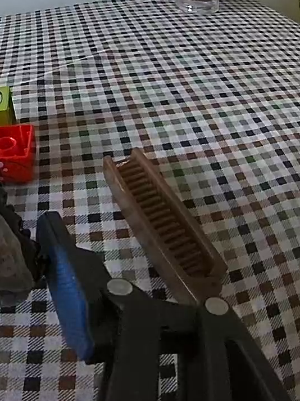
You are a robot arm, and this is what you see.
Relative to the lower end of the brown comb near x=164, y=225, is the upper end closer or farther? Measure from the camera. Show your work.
Ends: upper x=113, y=151; lower x=209, y=302
Axis, lower to upper (right, down, forward): x=-0.49, y=-0.67, z=0.55
Result: Farther
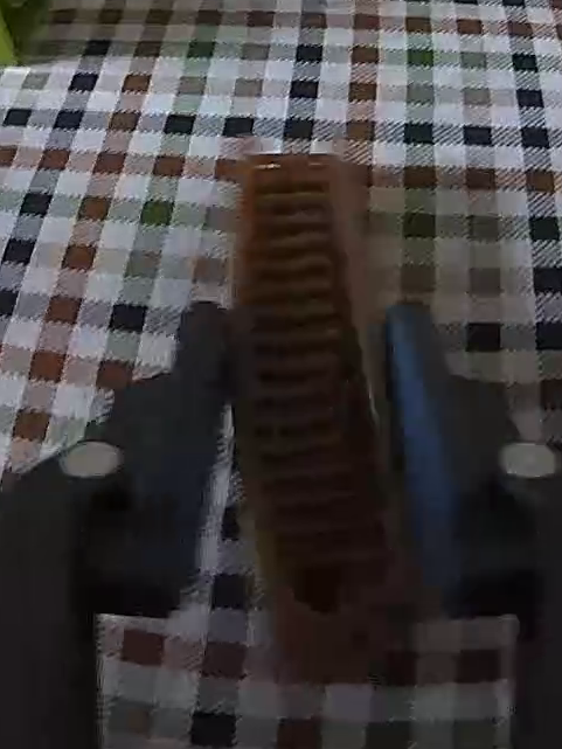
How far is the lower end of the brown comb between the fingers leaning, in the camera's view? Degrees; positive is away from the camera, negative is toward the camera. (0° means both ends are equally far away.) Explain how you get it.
Ends: lower x=343, y=679; upper x=284, y=154
Axis, upper to lower (right, down, forward): x=0.09, y=0.96, z=-0.27
Result: -14
